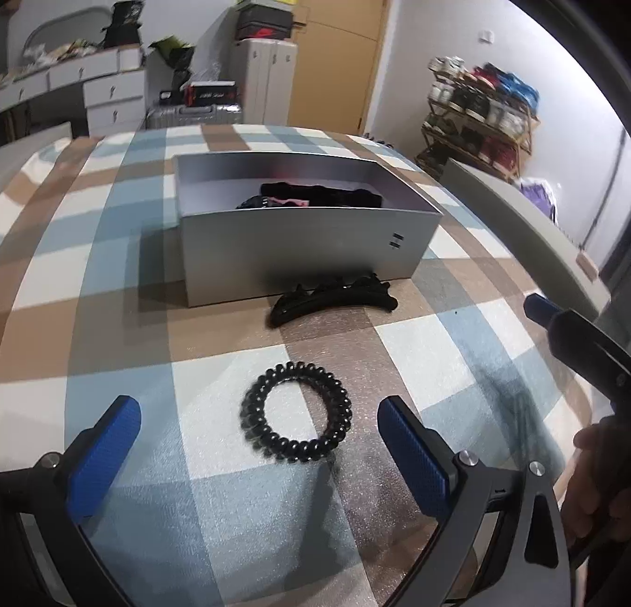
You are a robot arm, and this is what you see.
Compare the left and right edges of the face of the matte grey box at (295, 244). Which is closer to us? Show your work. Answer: Normal (right, down, forward): (0.39, 0.73, -0.57)
Result: the left edge
